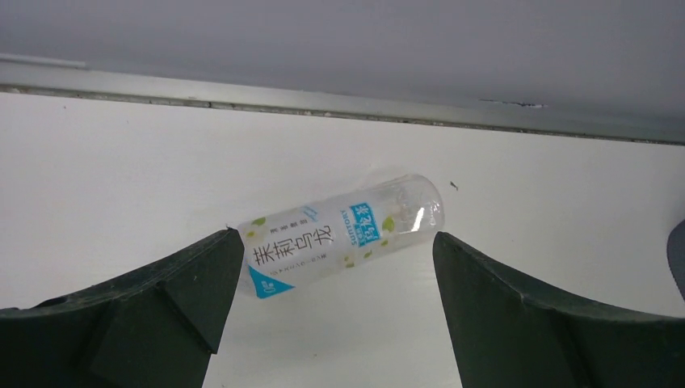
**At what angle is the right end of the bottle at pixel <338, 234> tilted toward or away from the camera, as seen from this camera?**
20 degrees away.

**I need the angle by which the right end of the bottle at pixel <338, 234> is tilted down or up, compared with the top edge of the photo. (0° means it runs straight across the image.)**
20 degrees up.

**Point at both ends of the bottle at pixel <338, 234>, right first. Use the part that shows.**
<440, 197> and <233, 271>

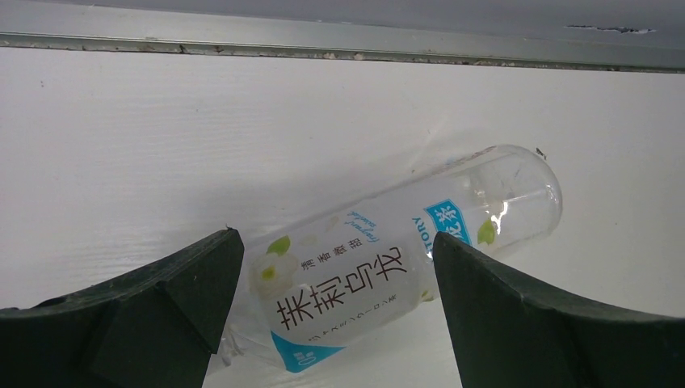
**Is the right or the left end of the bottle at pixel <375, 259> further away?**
Right.

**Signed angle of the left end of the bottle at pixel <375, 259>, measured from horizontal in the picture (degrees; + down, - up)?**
30

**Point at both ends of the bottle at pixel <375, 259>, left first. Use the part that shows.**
<203, 359> and <544, 160>

